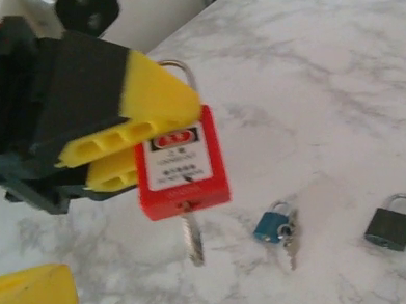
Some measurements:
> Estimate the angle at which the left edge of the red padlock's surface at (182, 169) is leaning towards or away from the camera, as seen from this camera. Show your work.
Normal (right, down, forward): x=-0.14, y=-0.45, z=-0.88
Result: 12° away from the camera
